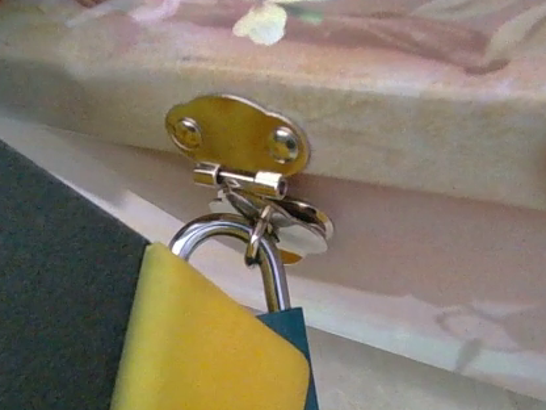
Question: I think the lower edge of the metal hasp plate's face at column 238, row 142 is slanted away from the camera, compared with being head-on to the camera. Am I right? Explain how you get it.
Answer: Normal (right, down, forward): (-0.41, 0.70, -0.59)
Result: yep

